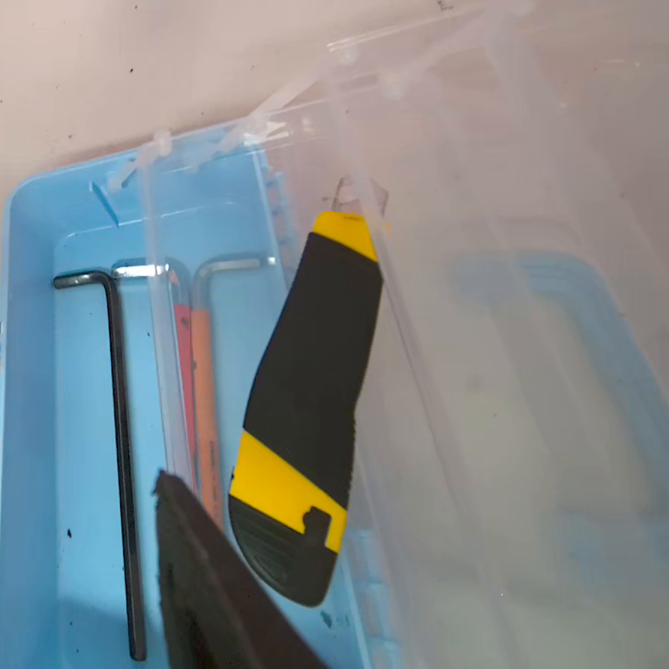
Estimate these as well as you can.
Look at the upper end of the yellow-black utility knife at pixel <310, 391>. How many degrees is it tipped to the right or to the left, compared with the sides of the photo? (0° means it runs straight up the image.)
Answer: 13° right
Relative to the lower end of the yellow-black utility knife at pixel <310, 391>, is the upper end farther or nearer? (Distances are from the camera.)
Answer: farther
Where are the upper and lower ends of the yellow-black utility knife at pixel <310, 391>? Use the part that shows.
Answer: <349, 213> and <266, 587>
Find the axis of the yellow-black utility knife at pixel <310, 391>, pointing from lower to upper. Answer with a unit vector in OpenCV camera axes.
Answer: (0.23, -0.92, 0.31)
